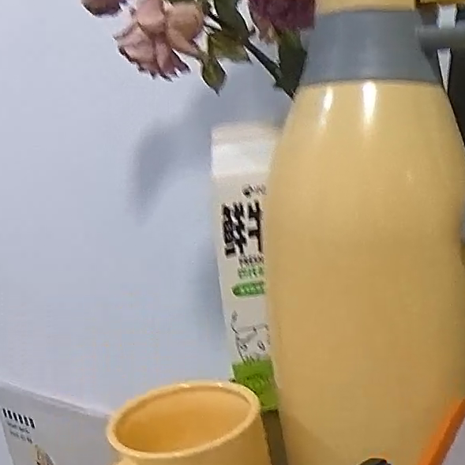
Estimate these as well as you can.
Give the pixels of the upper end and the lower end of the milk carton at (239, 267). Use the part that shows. (238, 121) and (254, 413)
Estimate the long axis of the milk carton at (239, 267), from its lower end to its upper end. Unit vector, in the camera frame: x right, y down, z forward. x=-0.05, y=-0.99, z=-0.11
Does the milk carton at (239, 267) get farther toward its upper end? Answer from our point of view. No.
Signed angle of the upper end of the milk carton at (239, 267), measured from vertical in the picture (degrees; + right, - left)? -3
